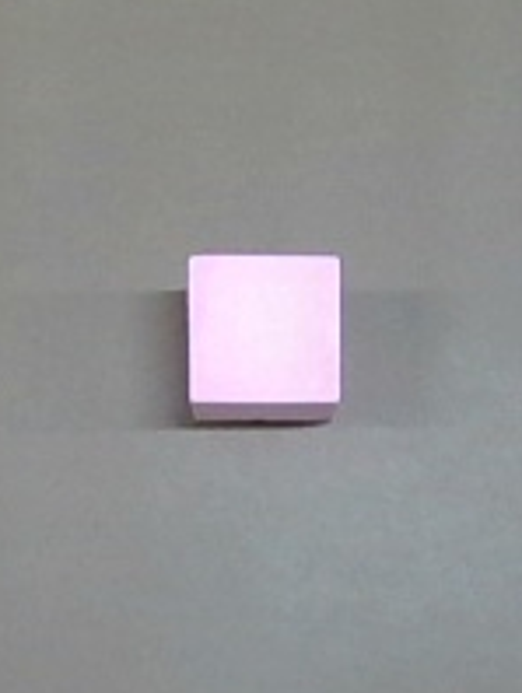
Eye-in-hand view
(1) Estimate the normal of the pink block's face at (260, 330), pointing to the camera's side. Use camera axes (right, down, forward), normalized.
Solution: x=0.03, y=-0.19, z=-0.98
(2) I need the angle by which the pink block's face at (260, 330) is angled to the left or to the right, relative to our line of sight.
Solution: 2 degrees right
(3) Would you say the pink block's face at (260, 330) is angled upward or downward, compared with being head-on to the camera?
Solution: up
